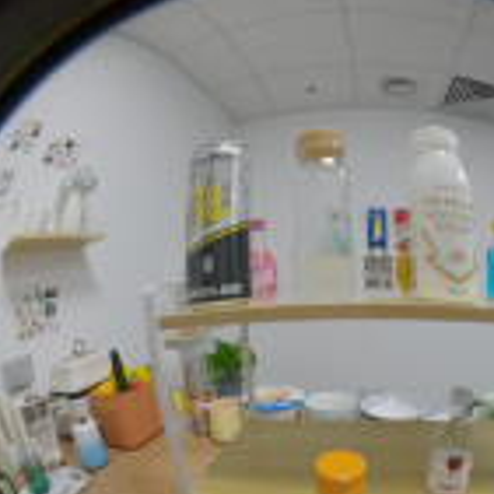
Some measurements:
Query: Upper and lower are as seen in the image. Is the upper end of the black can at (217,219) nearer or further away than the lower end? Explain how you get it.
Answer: Ends: upper (221,142); lower (219,299)
Axis, lower to upper (right, down, forward): [-0.05, -0.98, 0.18]
Result: Further away
